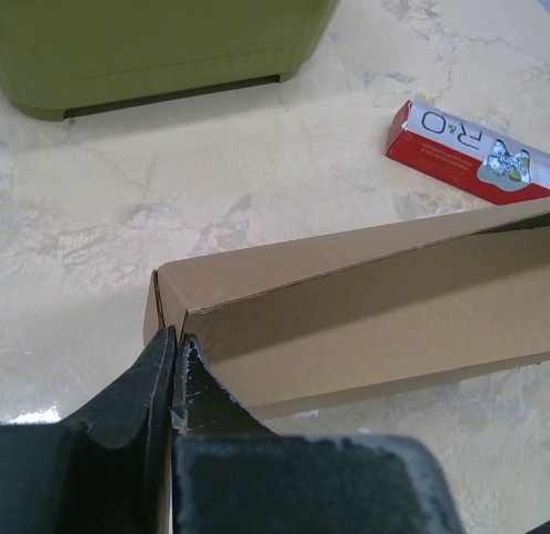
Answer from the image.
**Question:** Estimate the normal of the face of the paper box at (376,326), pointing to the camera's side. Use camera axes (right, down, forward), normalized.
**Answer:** [0.17, -0.52, -0.84]

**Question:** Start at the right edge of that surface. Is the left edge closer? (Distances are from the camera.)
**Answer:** yes

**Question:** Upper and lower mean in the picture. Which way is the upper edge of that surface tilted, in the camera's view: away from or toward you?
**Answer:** away from me

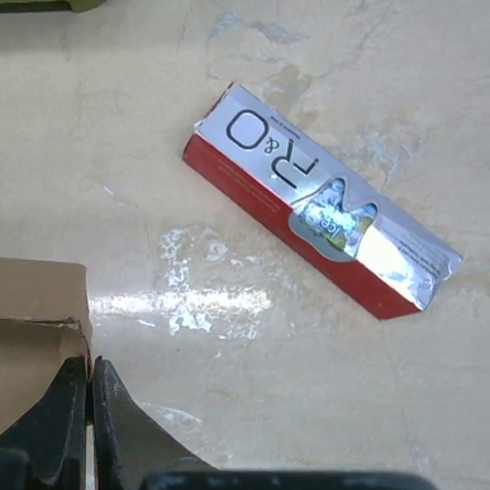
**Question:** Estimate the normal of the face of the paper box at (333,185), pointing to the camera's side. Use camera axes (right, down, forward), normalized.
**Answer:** [0.28, -0.24, -0.93]

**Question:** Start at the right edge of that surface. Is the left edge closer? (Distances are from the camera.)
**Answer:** yes

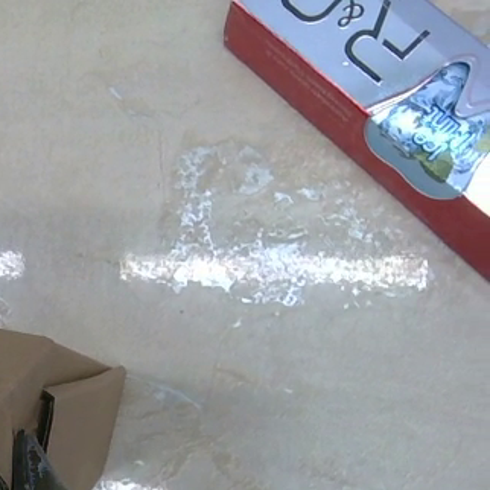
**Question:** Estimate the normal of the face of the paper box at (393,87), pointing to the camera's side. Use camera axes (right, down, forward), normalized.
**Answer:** [0.05, -0.12, -0.99]

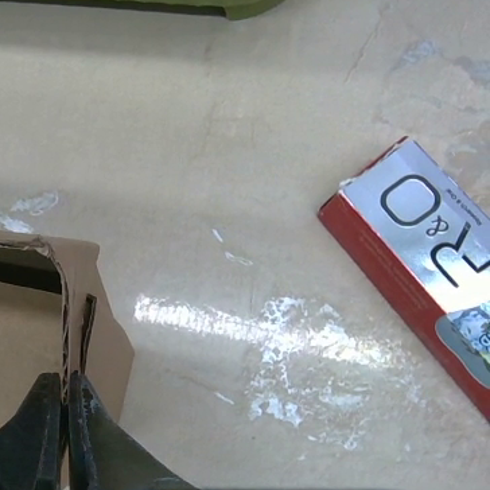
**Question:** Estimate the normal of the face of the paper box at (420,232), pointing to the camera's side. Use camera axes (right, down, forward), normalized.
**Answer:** [0.11, -0.24, -0.96]

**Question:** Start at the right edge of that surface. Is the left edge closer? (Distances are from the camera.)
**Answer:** yes

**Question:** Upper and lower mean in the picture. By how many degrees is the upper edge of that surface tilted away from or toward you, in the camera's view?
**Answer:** away from me by 16 deg

